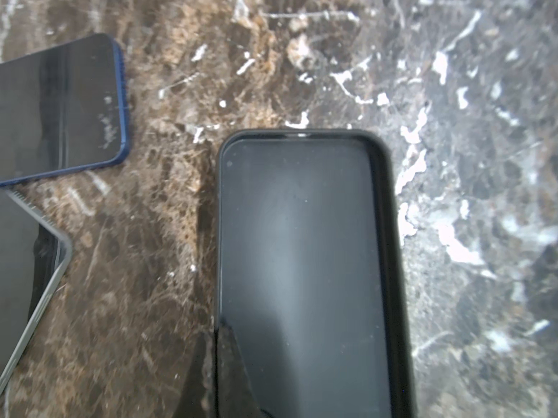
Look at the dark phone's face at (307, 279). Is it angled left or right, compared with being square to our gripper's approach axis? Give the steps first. Normal (right, down, forward): (0.12, -0.04, -0.99)
Fingers: (-0.24, -0.47, 0.85)
Result: left
